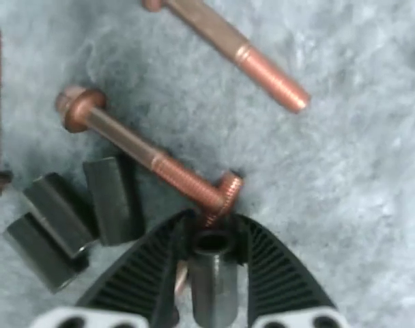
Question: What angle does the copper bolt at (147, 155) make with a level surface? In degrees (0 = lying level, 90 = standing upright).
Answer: 5 degrees

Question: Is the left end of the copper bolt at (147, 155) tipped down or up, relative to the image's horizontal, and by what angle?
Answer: Up by 35 degrees

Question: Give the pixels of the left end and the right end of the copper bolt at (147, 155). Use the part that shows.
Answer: (59, 93) and (224, 208)

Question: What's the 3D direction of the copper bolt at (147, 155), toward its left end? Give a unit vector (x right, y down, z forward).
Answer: (-0.82, -0.58, -0.02)

